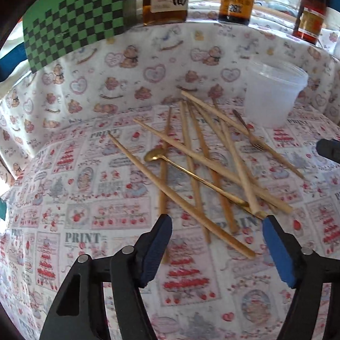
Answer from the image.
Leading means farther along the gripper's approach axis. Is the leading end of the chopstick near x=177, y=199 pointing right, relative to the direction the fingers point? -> No.
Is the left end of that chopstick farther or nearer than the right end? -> Farther.
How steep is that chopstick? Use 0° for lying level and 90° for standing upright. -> 1 degree.
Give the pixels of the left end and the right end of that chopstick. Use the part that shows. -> x=107, y=133 and x=254, y=257
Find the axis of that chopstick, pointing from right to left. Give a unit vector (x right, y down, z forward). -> x=-0.68, y=-0.54, z=0.49
